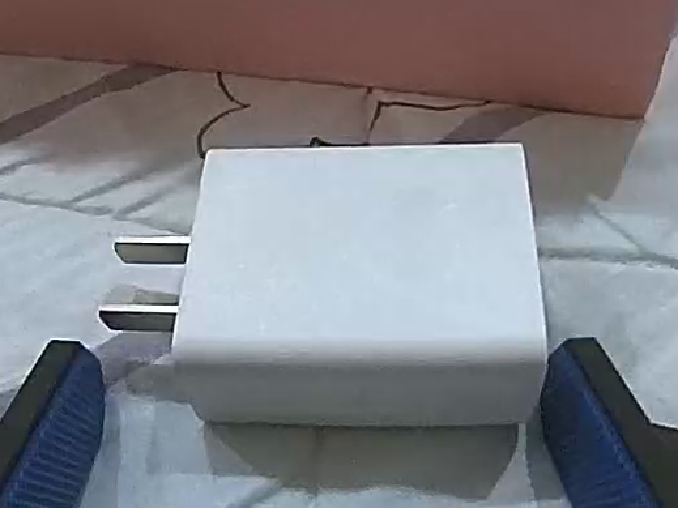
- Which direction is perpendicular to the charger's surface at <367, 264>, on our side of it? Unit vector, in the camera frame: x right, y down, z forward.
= x=-0.06, y=-0.57, z=-0.82
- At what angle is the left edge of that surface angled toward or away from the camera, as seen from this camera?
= 2 deg away
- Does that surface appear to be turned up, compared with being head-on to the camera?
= yes
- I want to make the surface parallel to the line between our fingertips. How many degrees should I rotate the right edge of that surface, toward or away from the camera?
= turn it 5 deg away from the camera
